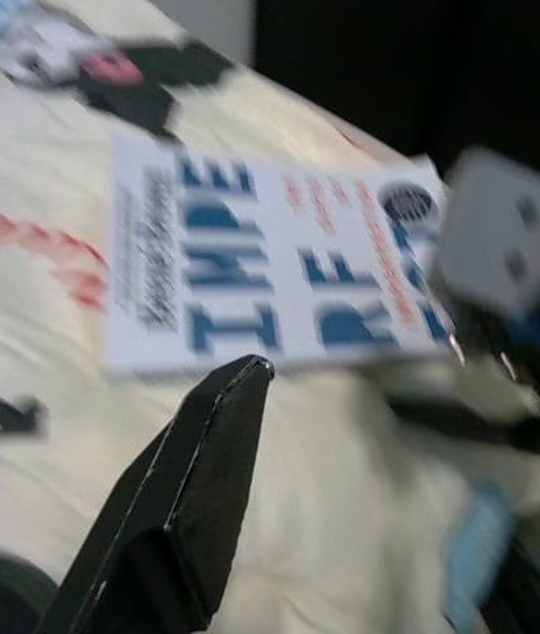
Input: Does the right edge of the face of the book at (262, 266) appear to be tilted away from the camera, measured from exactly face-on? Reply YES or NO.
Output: YES
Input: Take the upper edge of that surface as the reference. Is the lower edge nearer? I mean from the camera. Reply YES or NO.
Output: YES
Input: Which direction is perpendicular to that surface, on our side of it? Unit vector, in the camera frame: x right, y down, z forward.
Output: [0.16, -0.48, -0.86]
